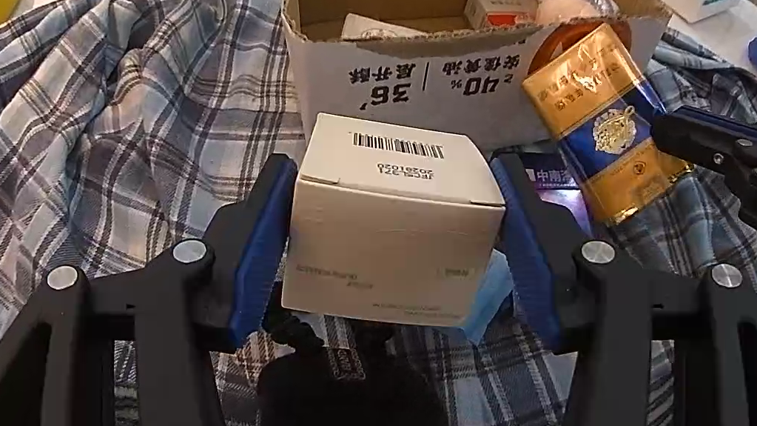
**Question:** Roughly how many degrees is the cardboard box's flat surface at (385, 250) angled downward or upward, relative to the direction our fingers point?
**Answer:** 3 degrees up.

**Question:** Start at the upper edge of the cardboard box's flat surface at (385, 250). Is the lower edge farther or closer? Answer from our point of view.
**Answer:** Farther.

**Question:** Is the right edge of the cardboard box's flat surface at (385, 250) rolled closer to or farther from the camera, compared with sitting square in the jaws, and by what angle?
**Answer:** 1 degree farther.

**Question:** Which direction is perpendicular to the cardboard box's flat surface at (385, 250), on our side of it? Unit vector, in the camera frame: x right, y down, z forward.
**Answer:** [0.00, 0.56, -0.83]

